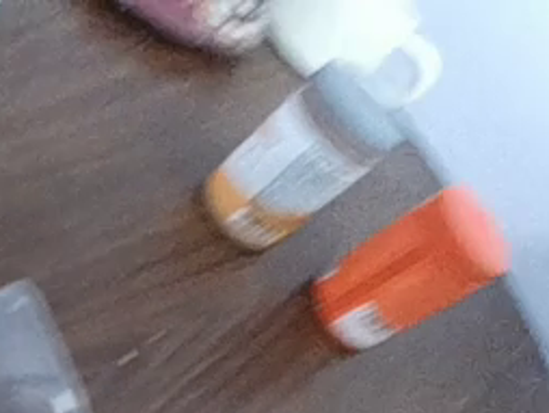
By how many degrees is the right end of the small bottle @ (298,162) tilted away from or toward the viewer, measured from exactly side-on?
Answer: 29° toward the viewer
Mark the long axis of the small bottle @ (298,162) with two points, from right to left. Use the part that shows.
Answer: (376,96) and (220,227)
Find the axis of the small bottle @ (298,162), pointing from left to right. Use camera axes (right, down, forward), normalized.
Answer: x=0.66, y=-0.54, z=-0.52
